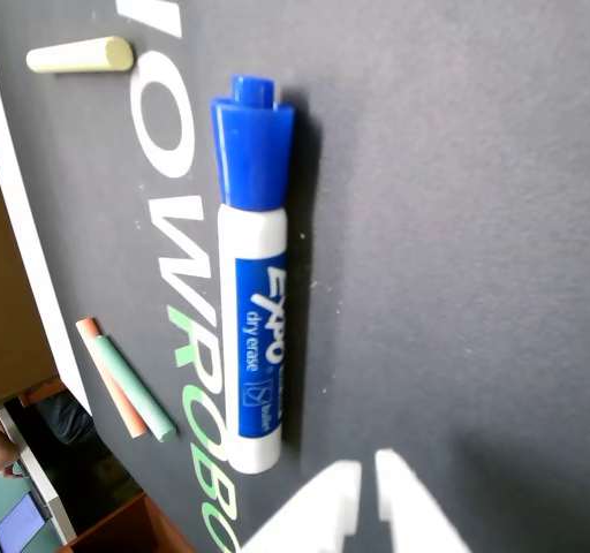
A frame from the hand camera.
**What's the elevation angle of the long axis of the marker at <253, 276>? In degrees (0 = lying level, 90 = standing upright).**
0°

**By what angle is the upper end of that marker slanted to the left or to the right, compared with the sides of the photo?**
left by 1°

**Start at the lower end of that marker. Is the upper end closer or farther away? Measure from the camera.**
closer

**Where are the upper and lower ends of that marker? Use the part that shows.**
<250, 76> and <255, 473>

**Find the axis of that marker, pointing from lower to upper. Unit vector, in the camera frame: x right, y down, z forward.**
[0.04, -0.88, -0.47]

